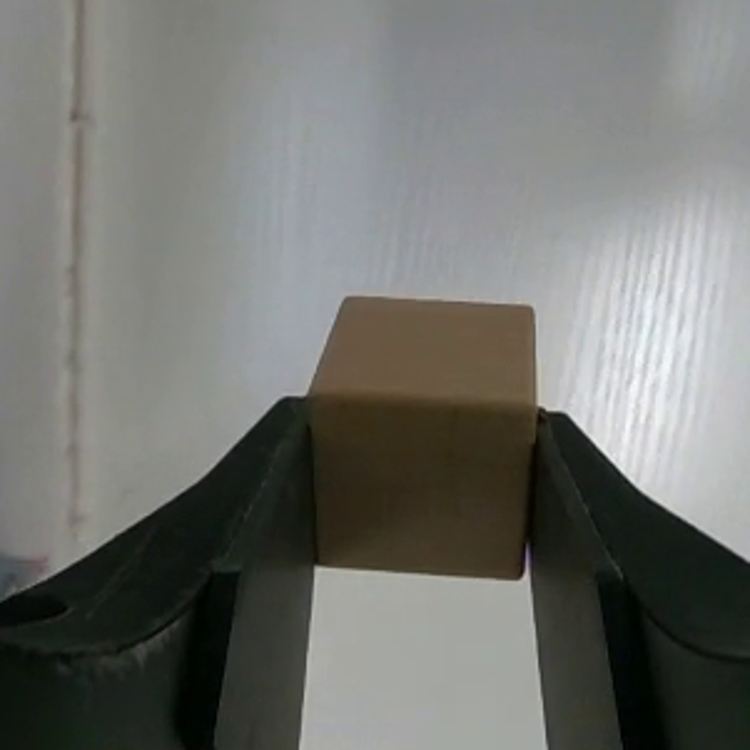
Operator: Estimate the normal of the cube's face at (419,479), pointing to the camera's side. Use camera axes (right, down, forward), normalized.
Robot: [-0.14, 0.48, -0.87]
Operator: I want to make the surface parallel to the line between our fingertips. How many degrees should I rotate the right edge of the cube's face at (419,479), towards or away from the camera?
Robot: Turn it away from the camera by 6 degrees.
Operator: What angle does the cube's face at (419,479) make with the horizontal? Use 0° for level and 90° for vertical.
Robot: 9 degrees.
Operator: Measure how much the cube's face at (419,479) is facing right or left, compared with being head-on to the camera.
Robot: Left by 7 degrees.
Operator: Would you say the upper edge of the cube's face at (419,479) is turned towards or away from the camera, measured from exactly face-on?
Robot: Towards.
